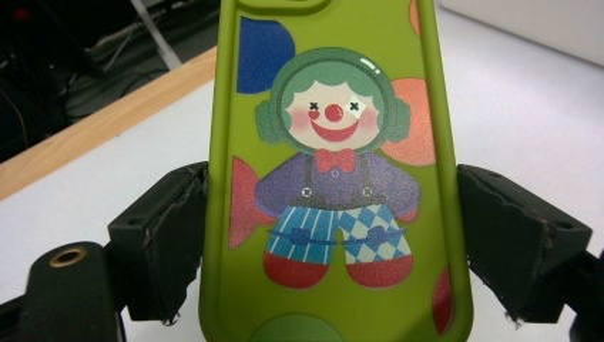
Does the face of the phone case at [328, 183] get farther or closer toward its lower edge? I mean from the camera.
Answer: Closer.
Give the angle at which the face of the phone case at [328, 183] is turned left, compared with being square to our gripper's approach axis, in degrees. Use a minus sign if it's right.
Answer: -1
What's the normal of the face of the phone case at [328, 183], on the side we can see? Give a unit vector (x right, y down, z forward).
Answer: [0.01, -0.23, -0.97]
